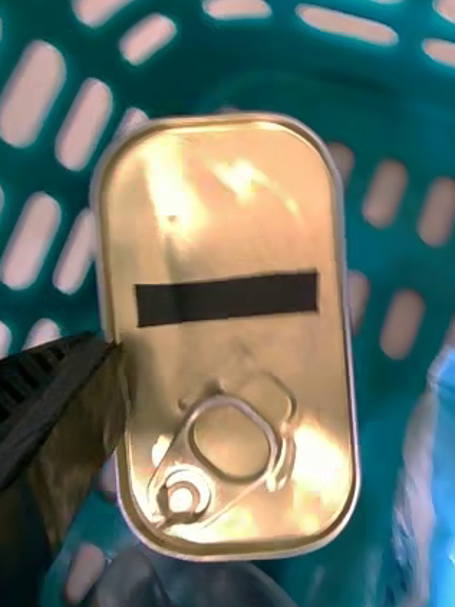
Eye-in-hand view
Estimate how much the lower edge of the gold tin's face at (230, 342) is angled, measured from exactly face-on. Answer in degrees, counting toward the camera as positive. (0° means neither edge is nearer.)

-6

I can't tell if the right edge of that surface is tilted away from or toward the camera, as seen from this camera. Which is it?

toward the camera

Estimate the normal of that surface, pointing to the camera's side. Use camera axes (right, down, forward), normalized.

x=-0.18, y=0.04, z=-0.98

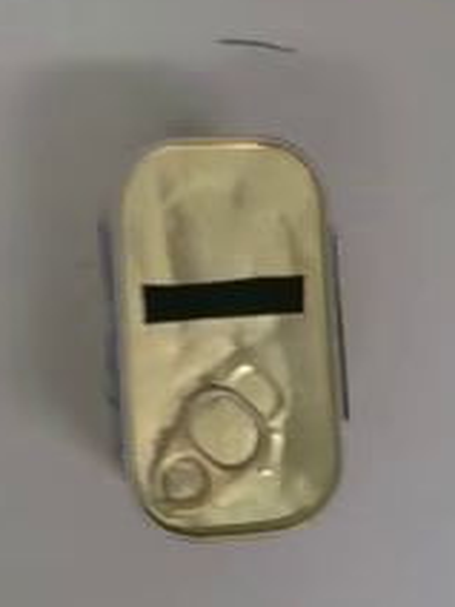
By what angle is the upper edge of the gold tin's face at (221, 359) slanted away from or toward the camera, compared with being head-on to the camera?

toward the camera by 4°

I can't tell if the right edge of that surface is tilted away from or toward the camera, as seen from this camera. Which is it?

away from the camera

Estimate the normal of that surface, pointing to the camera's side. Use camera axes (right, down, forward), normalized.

x=0.22, y=0.01, z=-0.98

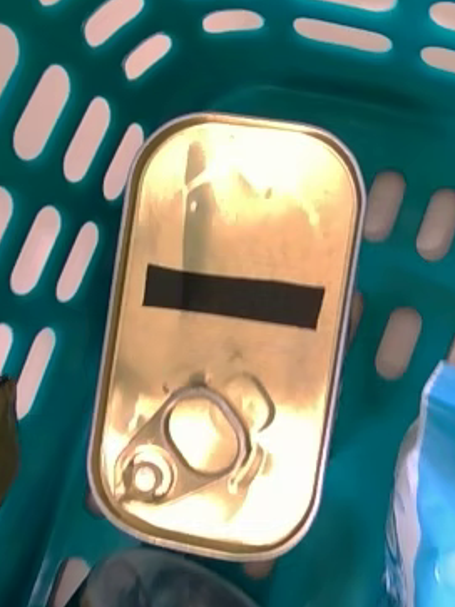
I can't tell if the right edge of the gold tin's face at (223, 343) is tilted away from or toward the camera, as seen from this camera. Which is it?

toward the camera

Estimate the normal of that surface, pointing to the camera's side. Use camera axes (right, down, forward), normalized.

x=-0.20, y=-0.02, z=-0.98

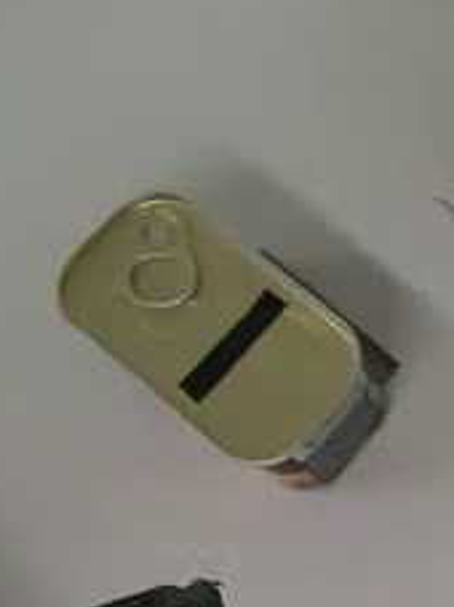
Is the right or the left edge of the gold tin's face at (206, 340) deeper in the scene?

the left edge

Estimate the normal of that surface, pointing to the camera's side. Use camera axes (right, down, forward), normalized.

x=-0.33, y=-0.38, z=-0.86

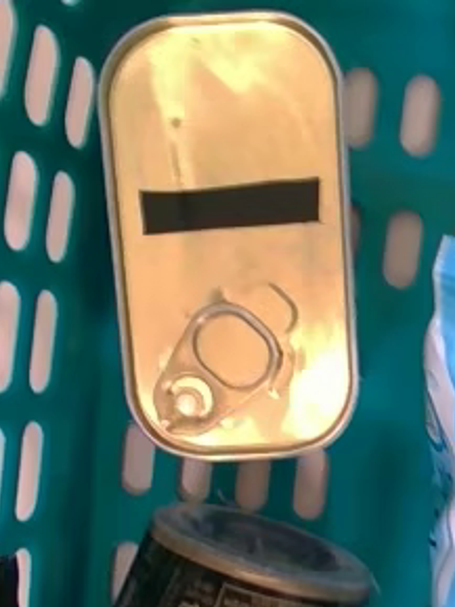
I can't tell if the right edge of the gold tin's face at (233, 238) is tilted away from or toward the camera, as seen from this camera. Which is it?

toward the camera

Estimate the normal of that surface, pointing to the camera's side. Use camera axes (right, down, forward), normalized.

x=-0.16, y=-0.06, z=-0.99

